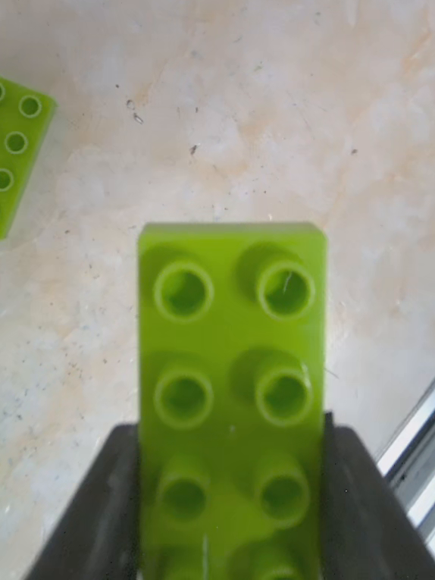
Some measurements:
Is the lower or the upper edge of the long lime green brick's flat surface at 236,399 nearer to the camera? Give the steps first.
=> Normal (right, down, forward): (-0.02, 0.26, -0.97)
Result: Upper.
